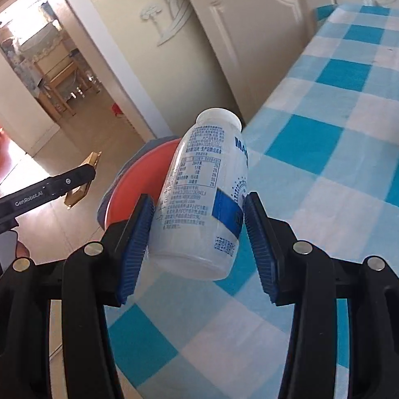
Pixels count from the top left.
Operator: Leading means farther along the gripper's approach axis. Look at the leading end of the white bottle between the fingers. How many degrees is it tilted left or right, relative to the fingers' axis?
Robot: right by 14°
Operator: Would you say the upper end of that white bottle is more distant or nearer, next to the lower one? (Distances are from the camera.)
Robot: more distant
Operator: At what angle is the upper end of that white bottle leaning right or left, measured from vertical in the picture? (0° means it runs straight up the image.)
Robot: right by 14°
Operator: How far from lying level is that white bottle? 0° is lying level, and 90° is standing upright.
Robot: 2°
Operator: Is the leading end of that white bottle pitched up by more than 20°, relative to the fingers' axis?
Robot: yep
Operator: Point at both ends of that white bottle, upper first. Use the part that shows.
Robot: <224, 109> and <182, 277>
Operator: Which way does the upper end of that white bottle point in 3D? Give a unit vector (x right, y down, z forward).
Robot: x=0.22, y=-0.85, z=0.49
